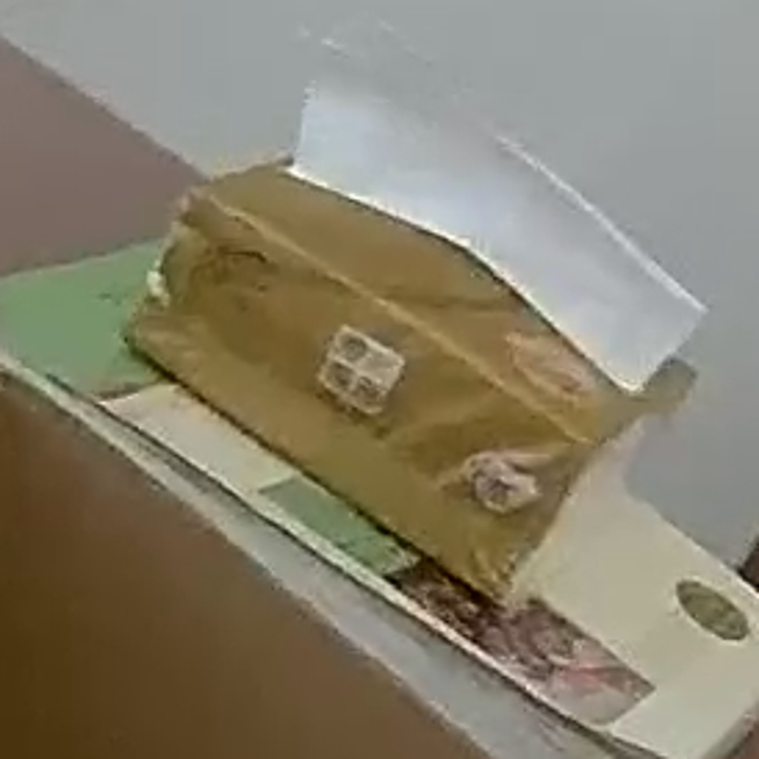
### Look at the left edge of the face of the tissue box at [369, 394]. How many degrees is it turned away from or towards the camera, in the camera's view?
23° away

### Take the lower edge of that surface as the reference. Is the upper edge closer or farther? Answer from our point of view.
closer

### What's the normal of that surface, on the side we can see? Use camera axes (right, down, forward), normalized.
x=-0.39, y=0.14, z=-0.91

